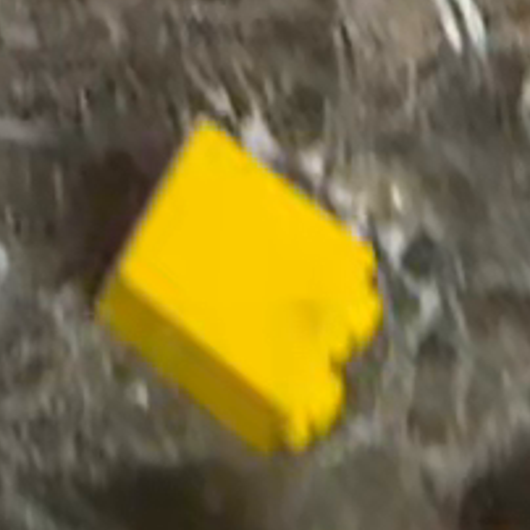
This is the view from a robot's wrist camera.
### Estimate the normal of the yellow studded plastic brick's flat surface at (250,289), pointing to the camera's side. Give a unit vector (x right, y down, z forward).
[0.23, -0.22, -0.95]

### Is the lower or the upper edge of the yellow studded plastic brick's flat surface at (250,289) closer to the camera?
lower

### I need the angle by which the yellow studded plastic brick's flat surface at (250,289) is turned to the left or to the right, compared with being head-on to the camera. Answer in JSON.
{"direction": "right", "degrees": 13}

